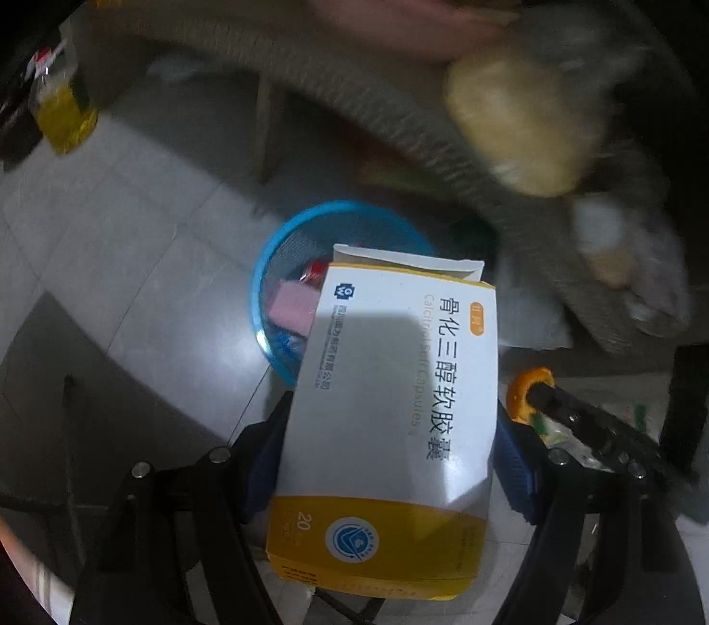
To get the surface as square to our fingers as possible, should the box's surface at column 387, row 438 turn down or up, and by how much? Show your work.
Normal (right, down, forward): x=-0.06, y=-0.51, z=-0.86
Fingers: x=0.09, y=-0.23, z=0.97
Result: turn it down by 44°
